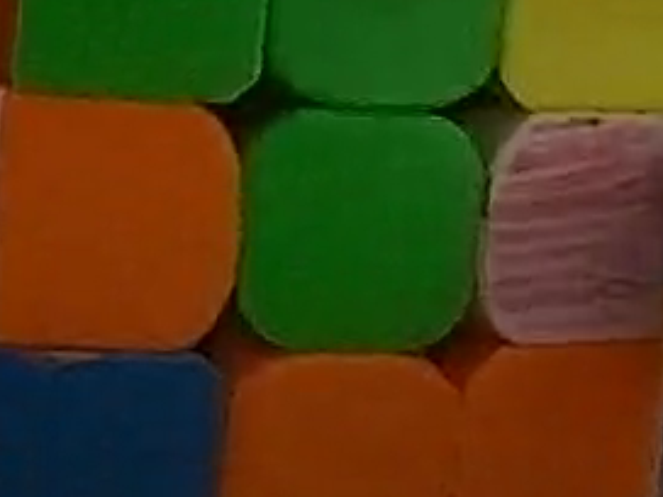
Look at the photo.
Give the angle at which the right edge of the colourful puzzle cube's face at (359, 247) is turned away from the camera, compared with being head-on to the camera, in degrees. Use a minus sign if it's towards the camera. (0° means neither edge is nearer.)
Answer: 14
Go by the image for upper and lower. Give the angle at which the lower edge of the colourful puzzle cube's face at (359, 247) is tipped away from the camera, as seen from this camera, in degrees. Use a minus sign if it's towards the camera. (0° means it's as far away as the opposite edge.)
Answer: 13
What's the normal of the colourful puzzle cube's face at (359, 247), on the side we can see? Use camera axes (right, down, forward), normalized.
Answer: (0.22, 0.23, -0.95)
